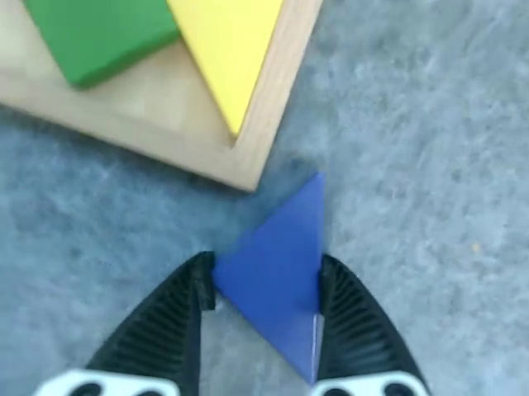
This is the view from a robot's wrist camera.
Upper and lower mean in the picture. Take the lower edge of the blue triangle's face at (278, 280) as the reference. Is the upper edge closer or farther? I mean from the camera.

Closer

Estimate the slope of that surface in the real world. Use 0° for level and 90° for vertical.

3 deg

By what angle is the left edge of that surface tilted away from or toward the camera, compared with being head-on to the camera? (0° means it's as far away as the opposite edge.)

Away by 3 deg

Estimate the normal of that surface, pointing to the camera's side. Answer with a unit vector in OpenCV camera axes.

x=-0.08, y=0.11, z=-0.99

